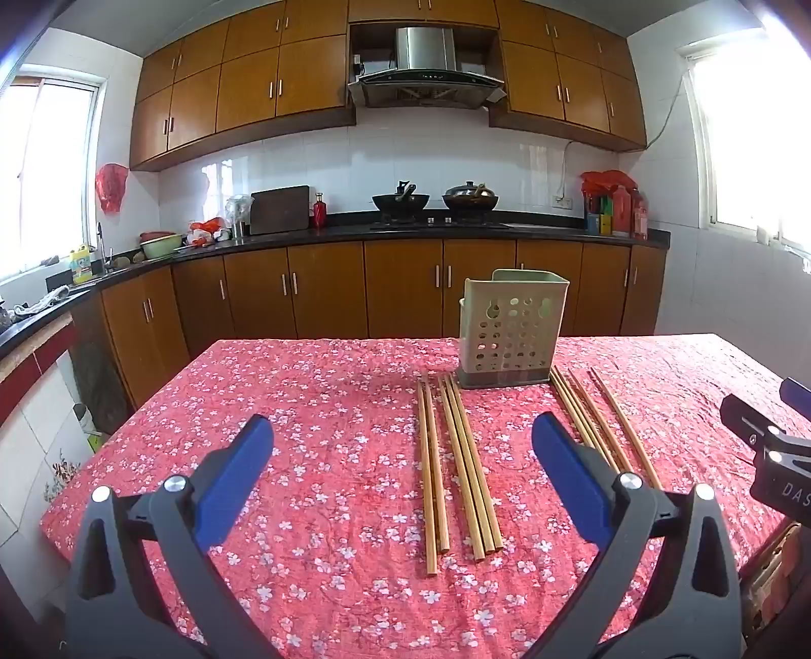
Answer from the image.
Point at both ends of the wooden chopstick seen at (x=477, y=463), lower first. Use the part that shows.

(x=500, y=549) and (x=451, y=376)

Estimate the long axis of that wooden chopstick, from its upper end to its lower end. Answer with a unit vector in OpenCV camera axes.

x=0.02, y=0.36, z=-0.93

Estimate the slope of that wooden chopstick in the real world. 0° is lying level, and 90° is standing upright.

0 degrees

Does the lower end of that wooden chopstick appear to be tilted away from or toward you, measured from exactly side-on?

toward me

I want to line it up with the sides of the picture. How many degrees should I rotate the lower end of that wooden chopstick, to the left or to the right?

turn it to the left by 16 degrees

